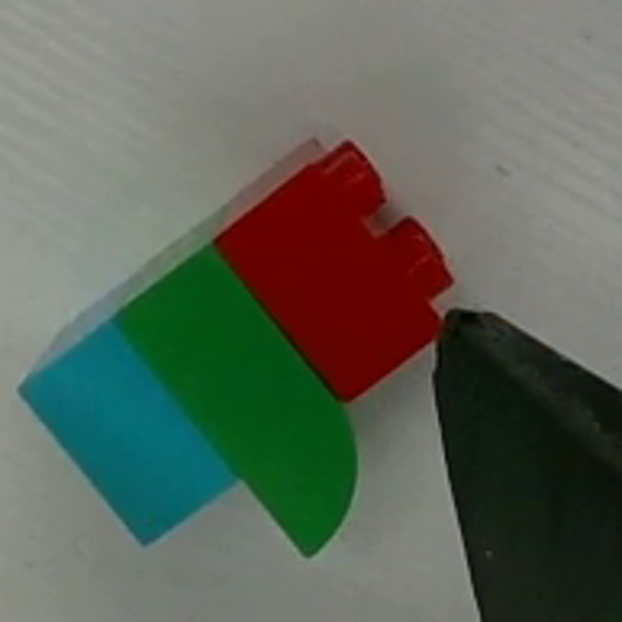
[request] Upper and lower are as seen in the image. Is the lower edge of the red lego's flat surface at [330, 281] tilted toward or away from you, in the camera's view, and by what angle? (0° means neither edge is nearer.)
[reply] 8 deg away
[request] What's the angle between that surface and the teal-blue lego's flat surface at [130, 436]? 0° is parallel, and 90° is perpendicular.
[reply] 14 deg
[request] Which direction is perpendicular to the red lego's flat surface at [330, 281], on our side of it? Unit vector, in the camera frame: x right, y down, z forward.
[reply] [0.13, 0.16, -0.98]
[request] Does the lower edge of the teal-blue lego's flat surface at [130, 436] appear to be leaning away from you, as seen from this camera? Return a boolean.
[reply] true
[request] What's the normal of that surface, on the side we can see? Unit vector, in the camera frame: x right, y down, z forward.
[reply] [-0.07, 0.30, -0.95]
